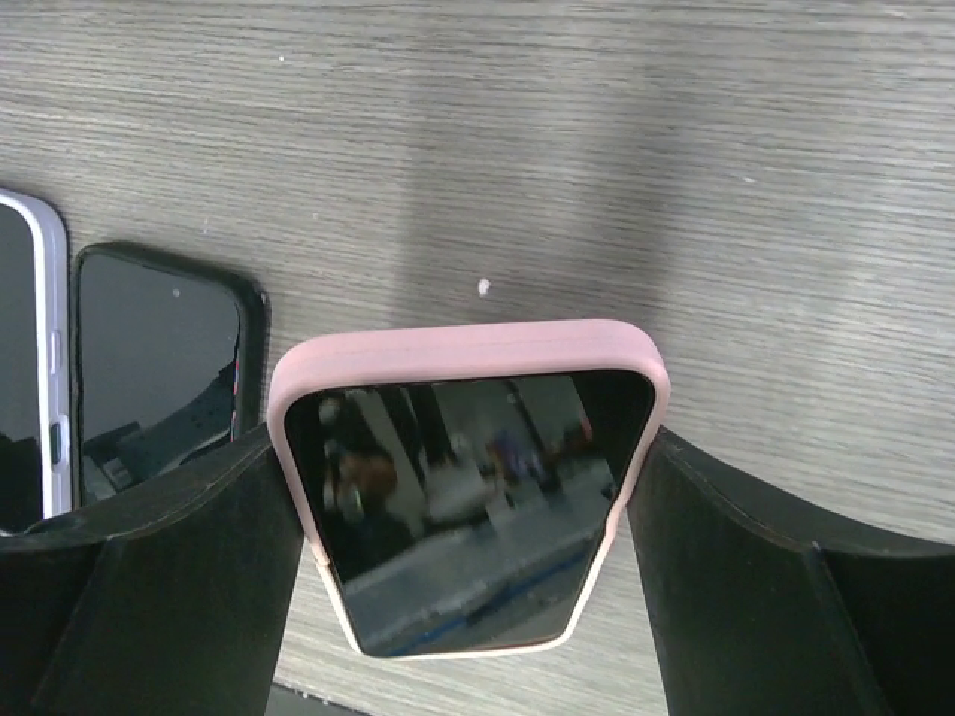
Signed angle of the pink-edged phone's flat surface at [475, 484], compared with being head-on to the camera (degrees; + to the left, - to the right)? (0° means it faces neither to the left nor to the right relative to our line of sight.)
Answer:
-7
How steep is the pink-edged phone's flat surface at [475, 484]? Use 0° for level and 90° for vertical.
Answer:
30 degrees
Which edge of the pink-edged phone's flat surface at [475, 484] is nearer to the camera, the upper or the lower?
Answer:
Upper
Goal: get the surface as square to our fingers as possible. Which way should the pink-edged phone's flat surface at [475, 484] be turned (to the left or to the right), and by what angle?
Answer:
Turn it 5 degrees left
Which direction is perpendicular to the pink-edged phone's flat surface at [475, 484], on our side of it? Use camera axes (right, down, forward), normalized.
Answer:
(0.08, 0.63, -0.77)
